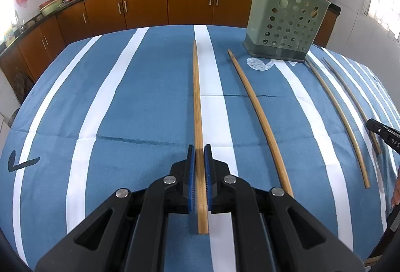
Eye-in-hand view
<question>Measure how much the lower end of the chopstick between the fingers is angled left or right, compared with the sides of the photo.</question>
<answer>3° right</answer>
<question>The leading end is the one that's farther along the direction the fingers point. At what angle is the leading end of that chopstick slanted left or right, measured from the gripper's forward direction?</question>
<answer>3° left</answer>
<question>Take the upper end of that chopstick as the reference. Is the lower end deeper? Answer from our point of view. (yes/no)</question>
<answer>No</answer>
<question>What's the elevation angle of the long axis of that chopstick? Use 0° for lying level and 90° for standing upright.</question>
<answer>0°</answer>
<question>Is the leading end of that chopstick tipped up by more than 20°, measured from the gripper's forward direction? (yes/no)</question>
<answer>Yes</answer>
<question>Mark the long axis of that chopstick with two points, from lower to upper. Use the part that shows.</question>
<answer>column 203, row 234 and column 194, row 40</answer>
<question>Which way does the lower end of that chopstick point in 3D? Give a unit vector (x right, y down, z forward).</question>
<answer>x=0.04, y=0.87, z=-0.49</answer>
